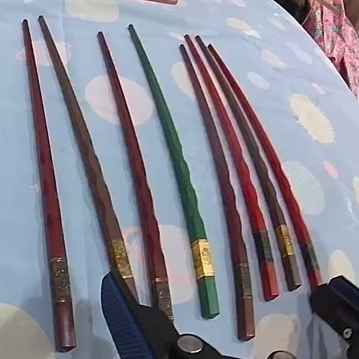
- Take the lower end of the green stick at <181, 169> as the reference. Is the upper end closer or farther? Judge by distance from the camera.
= Farther
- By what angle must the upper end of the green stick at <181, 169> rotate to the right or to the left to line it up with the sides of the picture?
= Turn it to the right by 15 deg
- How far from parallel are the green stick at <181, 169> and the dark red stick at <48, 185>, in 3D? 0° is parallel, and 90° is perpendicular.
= 6 deg
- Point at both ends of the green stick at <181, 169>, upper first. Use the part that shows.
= <129, 25> and <210, 318>
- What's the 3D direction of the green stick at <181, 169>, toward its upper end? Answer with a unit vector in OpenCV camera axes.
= (-0.22, -0.82, 0.52)
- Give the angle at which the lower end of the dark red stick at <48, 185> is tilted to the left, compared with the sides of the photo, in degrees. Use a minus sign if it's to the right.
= -7
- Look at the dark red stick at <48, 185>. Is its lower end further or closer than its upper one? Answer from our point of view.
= Closer
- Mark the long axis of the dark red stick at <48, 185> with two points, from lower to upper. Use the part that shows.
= <66, 351> and <24, 20>
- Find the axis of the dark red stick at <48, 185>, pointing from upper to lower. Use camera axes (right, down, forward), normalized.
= (0.30, 0.83, -0.47)
